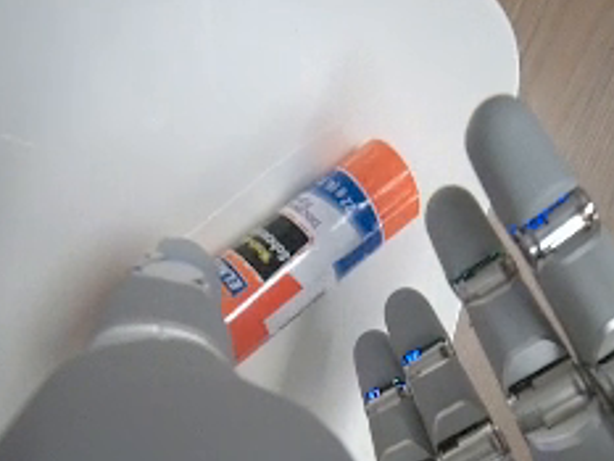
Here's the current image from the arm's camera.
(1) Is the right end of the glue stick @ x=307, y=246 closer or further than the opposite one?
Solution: Further.
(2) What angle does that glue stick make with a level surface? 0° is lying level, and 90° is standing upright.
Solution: 6 deg.
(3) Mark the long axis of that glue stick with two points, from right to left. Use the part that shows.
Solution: x=400, y=157 and x=216, y=333
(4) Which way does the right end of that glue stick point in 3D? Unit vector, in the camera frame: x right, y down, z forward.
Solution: x=0.69, y=-0.58, z=0.43
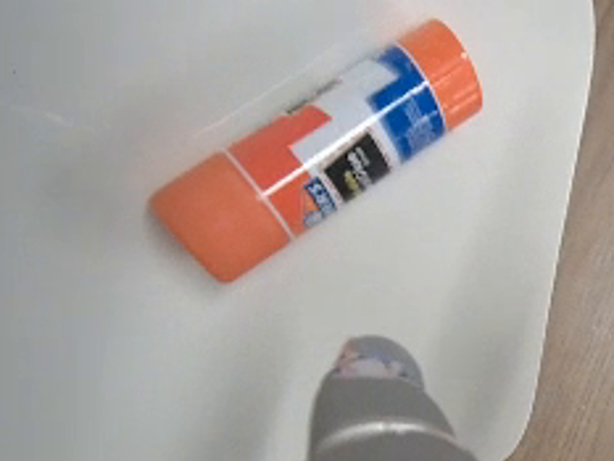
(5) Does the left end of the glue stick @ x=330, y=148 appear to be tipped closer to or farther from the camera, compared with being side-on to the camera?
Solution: Closer.
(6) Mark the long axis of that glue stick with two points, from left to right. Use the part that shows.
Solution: x=188, y=250 and x=465, y=51
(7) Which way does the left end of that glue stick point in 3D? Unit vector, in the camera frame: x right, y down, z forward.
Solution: x=-0.78, y=0.61, z=-0.08
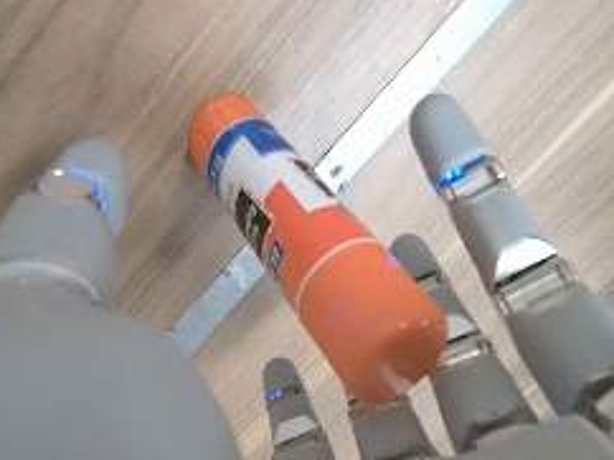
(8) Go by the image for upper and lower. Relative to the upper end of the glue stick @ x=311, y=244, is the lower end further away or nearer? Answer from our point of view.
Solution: Nearer.
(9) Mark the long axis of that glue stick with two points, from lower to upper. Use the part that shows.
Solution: x=414, y=382 and x=207, y=104
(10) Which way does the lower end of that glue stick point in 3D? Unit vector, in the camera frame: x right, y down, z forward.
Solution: x=0.45, y=0.54, z=-0.71
